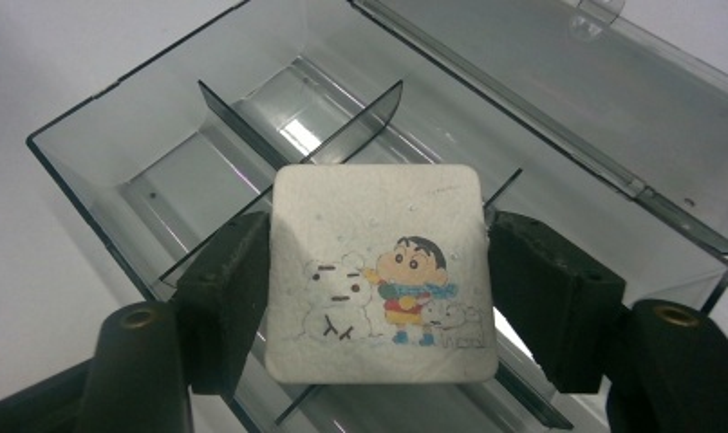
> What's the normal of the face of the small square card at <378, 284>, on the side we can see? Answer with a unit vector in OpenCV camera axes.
x=0.01, y=-0.29, z=-0.96
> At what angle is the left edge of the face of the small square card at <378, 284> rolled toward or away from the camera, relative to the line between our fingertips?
2° away.
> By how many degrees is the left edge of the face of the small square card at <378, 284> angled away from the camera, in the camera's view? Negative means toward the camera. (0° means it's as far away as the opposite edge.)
-3
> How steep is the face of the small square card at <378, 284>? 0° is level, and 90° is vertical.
6°.
